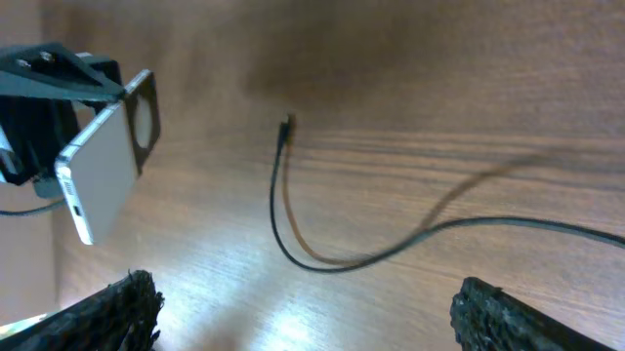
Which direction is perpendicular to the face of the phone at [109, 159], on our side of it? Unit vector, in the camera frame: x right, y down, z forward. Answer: x=0.99, y=0.05, z=0.12
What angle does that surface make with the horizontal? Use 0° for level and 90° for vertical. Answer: 47°
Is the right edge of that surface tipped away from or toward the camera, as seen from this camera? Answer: away from the camera
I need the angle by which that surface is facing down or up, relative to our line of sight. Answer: down by 6°
